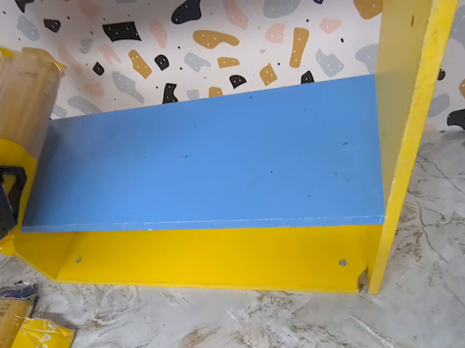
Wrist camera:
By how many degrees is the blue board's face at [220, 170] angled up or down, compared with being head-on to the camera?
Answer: up by 48 degrees
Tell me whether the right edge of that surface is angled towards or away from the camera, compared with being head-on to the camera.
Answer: towards the camera
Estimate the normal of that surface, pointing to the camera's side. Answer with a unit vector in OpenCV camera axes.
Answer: x=-0.25, y=-0.71, z=-0.66
